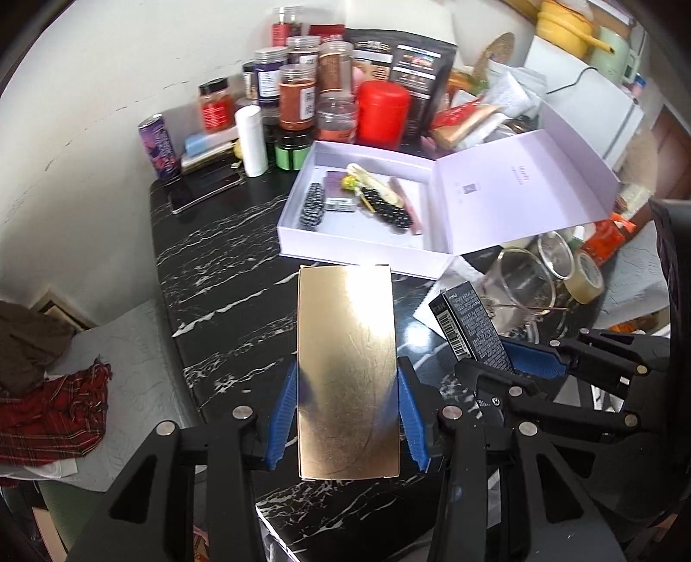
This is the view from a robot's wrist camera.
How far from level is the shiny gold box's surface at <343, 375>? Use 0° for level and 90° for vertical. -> 11 deg.
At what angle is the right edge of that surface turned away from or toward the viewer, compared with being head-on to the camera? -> 0 deg.
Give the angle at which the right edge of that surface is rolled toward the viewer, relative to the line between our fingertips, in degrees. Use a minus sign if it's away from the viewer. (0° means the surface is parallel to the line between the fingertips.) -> 0
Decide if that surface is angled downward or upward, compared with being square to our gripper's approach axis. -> Up.
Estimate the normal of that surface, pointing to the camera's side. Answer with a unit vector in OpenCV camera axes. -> x=0.01, y=-0.33, z=-0.94
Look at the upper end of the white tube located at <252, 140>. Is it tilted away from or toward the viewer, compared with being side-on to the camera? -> Toward.
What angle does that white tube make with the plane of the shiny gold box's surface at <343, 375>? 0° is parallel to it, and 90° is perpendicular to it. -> 80 deg.
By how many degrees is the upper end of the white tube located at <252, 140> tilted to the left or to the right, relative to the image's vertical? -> 10 deg left.
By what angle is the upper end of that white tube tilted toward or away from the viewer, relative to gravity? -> 1 deg toward.
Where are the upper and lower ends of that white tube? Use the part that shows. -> <246, 106> and <258, 176>
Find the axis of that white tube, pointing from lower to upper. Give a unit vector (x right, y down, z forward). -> x=0.08, y=-0.48, z=-0.87
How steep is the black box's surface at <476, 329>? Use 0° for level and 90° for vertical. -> 11 deg.
